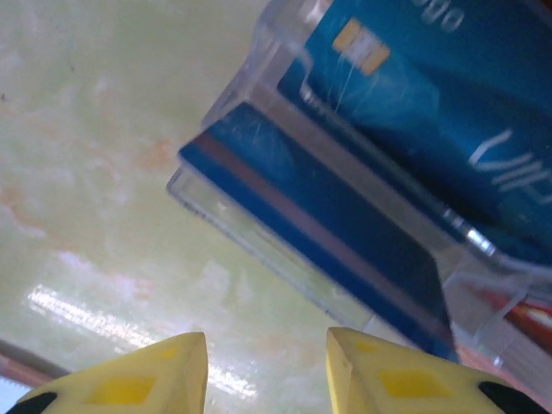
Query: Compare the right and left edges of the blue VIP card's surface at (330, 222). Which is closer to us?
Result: The left edge
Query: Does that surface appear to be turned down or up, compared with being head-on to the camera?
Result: Up
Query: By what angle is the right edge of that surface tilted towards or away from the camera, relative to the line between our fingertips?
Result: Away from the camera by 33°
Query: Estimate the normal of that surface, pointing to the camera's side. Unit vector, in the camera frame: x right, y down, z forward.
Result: [0.55, -0.53, -0.65]
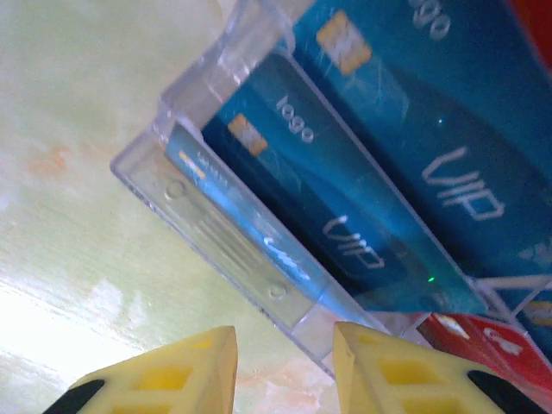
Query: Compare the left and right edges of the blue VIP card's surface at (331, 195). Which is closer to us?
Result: The right edge
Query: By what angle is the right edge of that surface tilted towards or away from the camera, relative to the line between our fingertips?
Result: Towards the camera by 31°
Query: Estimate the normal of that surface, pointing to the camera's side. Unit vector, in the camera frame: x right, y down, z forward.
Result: [-0.51, 0.65, -0.57]
